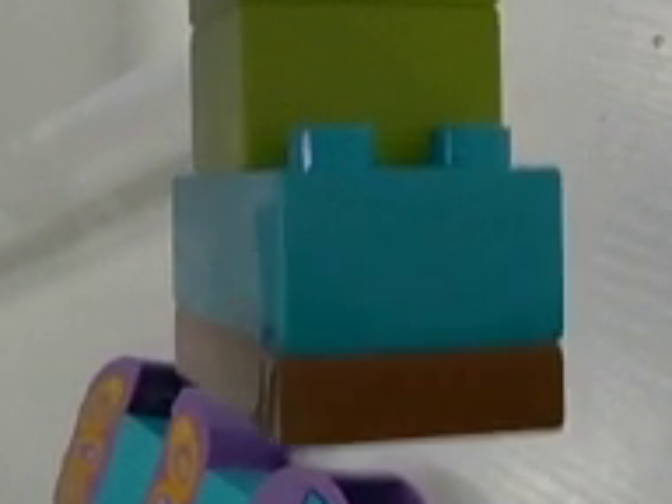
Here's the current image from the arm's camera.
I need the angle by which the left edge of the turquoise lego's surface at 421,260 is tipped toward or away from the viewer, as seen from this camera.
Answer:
17° toward
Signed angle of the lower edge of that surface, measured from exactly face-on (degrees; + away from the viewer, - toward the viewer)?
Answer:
2
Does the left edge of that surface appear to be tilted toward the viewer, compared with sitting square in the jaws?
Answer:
Yes
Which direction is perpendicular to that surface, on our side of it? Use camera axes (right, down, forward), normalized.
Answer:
(0.24, 0.03, -0.97)
